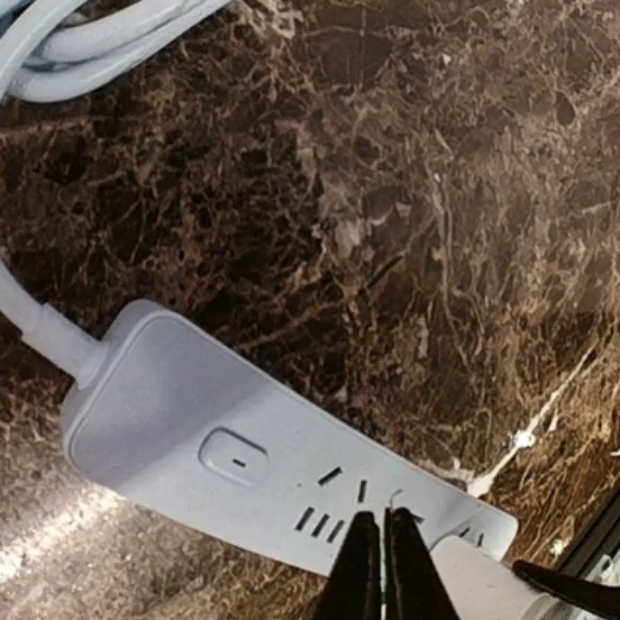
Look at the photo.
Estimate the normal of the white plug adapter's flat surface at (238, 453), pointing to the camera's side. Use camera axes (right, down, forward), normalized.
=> (0.50, 0.18, -0.85)
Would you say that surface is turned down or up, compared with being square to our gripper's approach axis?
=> up
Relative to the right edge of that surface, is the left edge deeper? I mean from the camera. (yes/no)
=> no
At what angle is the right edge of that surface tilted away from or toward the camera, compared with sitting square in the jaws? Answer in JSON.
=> {"direction": "away", "degrees": 37}
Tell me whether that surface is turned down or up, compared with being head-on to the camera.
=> down
